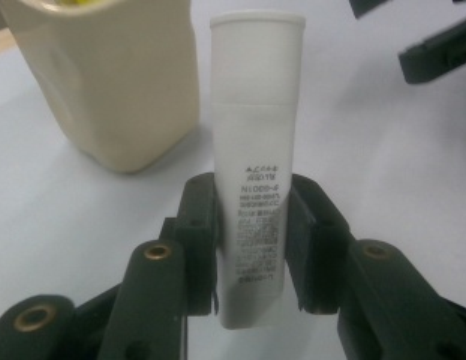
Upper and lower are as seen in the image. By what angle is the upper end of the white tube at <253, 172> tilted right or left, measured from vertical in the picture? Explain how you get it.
Ends: upper <256, 10>; lower <249, 329>
Result: 1 deg right
